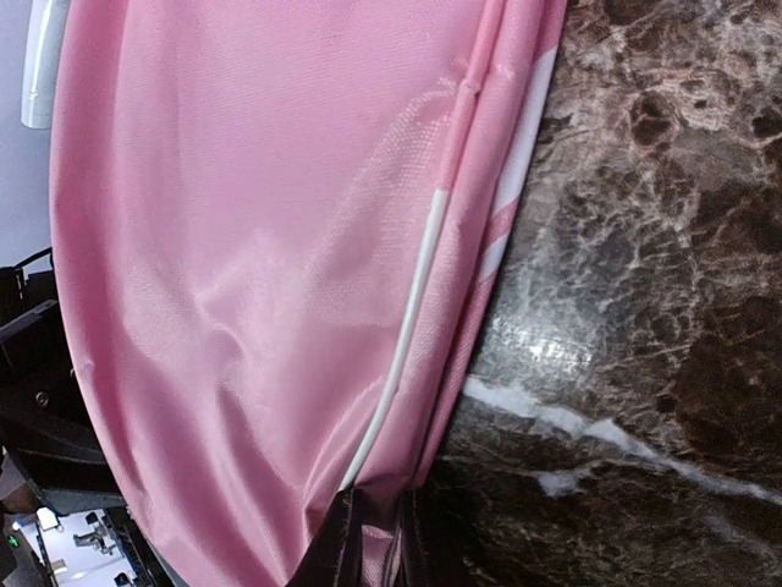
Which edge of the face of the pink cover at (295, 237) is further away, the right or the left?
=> the left edge
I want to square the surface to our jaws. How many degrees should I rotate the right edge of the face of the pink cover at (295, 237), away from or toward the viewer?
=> turn it 32 degrees away from the viewer
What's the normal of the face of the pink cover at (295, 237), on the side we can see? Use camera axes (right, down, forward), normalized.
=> [-0.51, 0.18, -0.84]
